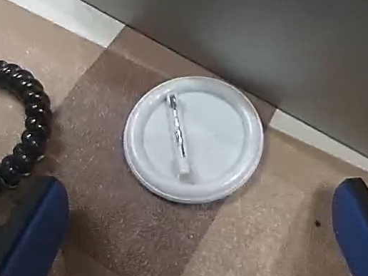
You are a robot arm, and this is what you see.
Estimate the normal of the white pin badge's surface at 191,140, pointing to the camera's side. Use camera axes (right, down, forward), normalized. x=-0.10, y=-0.38, z=-0.92
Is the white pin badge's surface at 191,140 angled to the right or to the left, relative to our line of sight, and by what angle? 5° left
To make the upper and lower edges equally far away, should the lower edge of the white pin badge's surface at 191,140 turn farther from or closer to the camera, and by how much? turn it 22° farther from the camera
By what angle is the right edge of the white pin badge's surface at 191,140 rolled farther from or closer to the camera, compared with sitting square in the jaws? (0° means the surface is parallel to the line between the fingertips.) 4° closer
